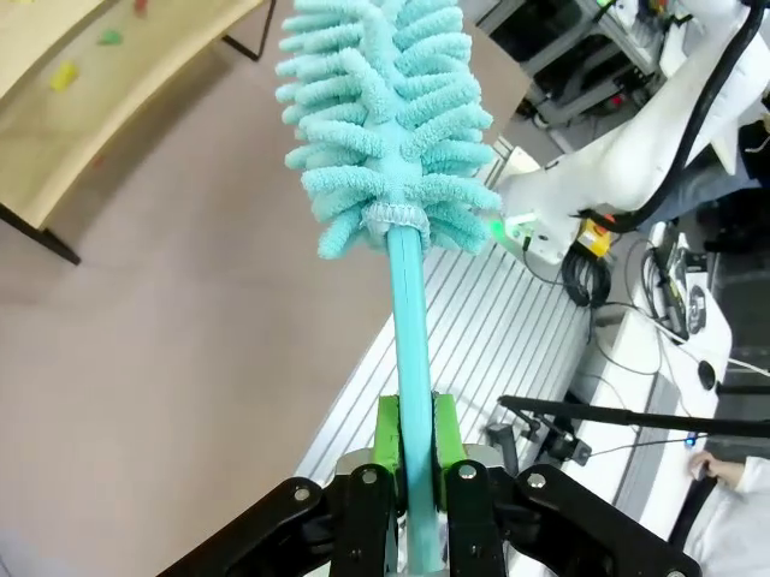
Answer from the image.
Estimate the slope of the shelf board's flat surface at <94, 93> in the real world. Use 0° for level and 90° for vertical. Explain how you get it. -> Normal (right, down, forward): [0.38, -0.12, -0.92]
Up: [0.40, -0.11, -0.91]
Result: 1 deg
